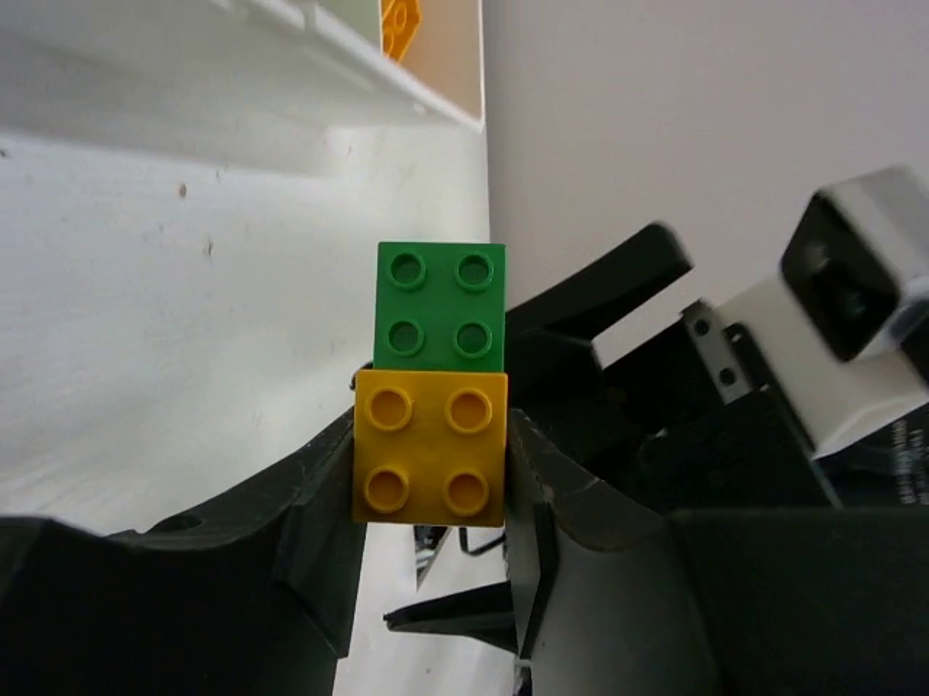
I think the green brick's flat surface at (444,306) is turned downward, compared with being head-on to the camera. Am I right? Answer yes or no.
no
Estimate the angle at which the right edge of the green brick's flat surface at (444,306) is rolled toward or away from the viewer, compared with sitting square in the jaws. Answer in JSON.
{"direction": "away", "degrees": 2}
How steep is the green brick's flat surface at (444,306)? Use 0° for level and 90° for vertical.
73 degrees
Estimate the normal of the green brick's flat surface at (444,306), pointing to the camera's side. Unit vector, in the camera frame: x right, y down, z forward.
(0.02, -0.12, -0.99)
